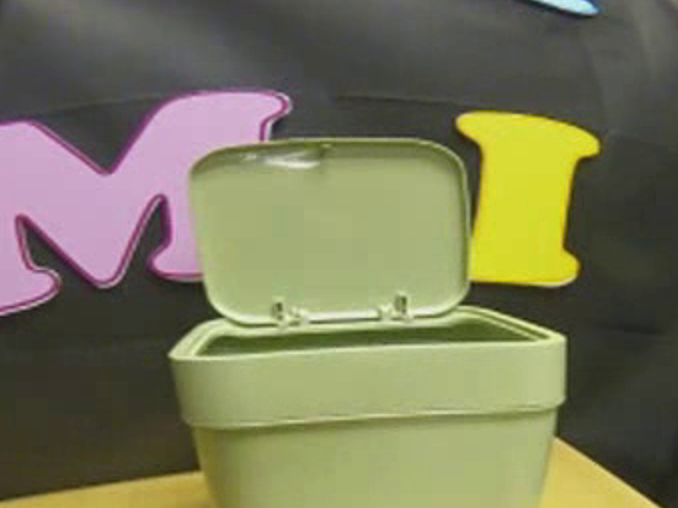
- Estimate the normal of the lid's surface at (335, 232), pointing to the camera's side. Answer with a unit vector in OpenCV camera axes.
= x=0.16, y=0.15, z=-0.98
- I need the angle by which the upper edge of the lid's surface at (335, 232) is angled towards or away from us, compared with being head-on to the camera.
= Towards us by 6°.
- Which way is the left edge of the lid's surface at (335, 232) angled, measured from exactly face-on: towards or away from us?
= Towards us.
